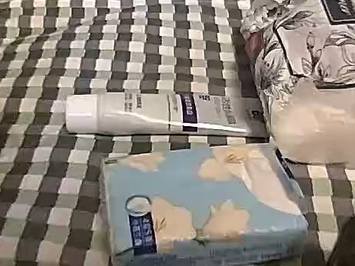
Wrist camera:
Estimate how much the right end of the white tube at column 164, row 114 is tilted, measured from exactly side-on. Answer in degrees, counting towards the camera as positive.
-5
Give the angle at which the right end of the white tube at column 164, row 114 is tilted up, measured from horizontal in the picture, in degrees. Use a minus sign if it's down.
-1
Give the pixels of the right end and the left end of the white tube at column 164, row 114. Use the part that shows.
column 265, row 119 and column 63, row 114
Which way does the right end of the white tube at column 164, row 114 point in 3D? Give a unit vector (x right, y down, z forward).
x=0.99, y=0.02, z=0.11
